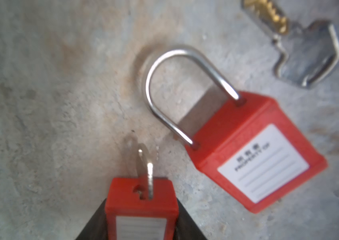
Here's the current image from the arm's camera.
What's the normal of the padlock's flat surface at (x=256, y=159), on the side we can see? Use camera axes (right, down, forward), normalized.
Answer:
(0.16, 0.33, -0.93)
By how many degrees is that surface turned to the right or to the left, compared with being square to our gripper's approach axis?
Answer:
3 degrees left
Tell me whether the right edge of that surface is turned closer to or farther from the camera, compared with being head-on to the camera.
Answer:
Farther
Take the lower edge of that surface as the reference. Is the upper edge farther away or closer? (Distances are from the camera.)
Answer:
Closer
